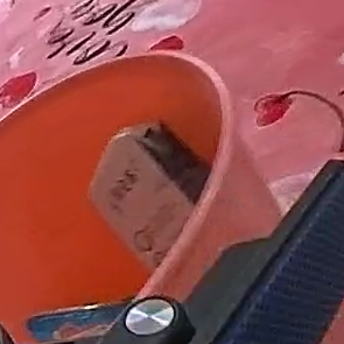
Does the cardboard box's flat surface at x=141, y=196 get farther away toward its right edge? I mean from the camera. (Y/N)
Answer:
N
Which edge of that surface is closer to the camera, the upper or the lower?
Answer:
The upper edge.
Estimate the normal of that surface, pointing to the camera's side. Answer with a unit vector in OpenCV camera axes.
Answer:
[-0.50, 0.30, -0.81]
